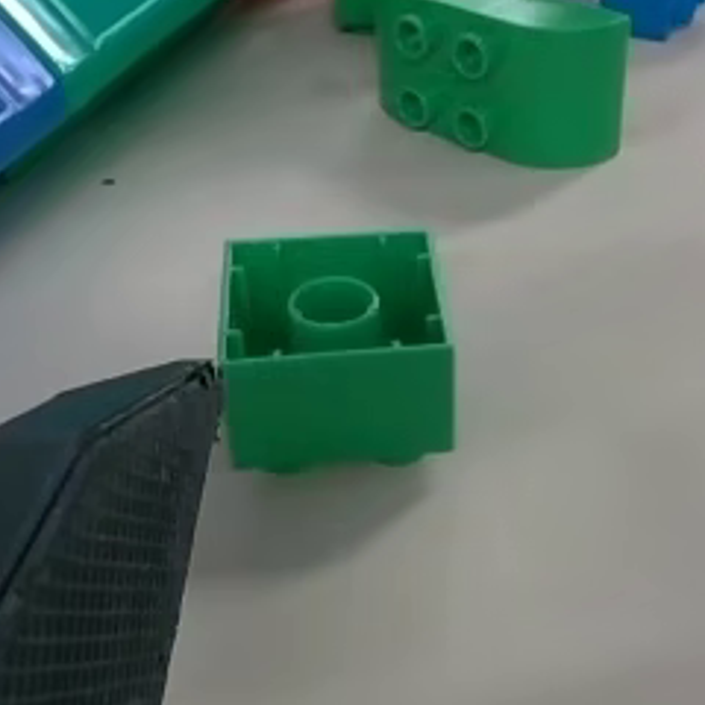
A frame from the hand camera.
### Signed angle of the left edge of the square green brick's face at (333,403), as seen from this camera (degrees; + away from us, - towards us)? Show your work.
Normal (right, down, forward): [0.01, 0.59, -0.81]
Result: 0

